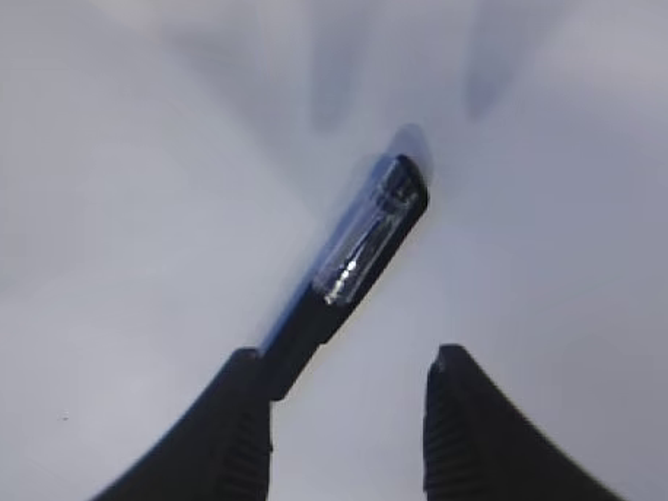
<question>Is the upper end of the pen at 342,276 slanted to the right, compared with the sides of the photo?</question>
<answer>yes</answer>
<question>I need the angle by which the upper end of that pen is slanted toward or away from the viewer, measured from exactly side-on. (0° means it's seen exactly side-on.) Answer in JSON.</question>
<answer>{"direction": "toward", "degrees": 21}</answer>
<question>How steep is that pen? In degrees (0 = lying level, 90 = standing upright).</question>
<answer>1°</answer>
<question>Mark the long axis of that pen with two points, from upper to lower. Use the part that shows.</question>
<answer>421,166 and 259,391</answer>
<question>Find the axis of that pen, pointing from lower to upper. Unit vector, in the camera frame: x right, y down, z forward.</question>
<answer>[0.55, -0.77, -0.32]</answer>
